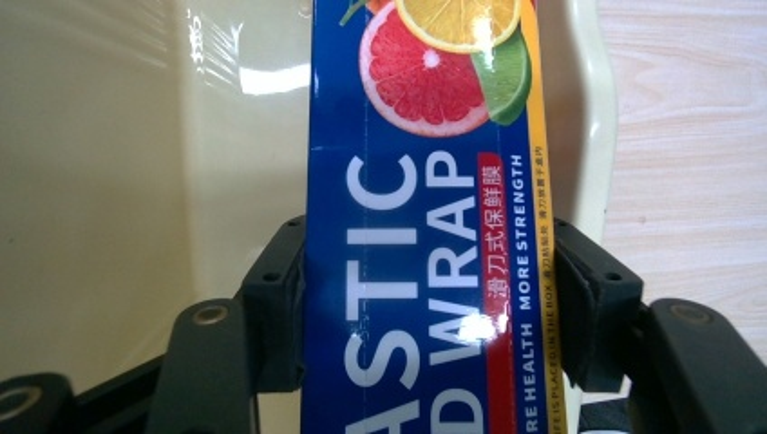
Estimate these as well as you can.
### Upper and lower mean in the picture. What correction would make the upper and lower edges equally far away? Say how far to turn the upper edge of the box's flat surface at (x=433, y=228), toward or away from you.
Turn it 5° toward me.

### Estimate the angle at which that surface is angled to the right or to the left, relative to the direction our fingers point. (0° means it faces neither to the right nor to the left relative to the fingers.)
0°.

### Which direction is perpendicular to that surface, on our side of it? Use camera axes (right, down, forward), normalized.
(0.01, -0.12, -0.99)

